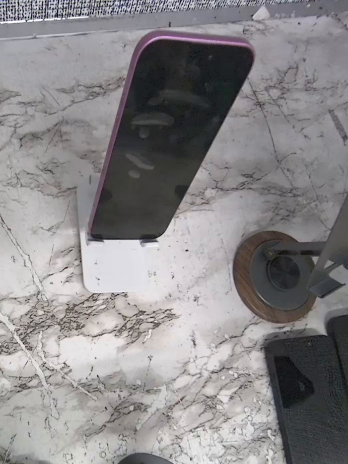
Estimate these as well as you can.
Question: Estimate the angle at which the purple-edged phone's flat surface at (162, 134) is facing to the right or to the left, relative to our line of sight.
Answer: To the right by 22 deg

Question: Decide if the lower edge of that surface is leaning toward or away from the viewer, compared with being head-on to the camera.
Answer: Away from the viewer

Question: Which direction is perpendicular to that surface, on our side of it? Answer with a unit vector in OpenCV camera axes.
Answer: [0.30, 0.73, -0.61]

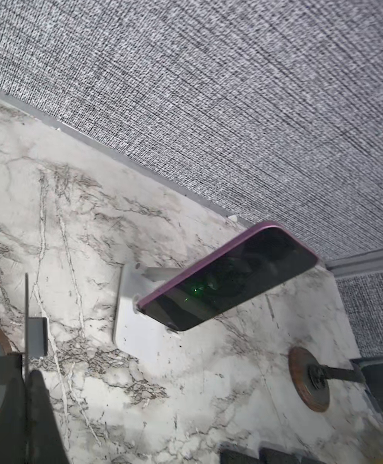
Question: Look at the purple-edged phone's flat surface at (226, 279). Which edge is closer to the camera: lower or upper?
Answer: The upper edge

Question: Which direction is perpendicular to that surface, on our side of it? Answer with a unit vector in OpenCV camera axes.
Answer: [0.30, 0.62, -0.72]

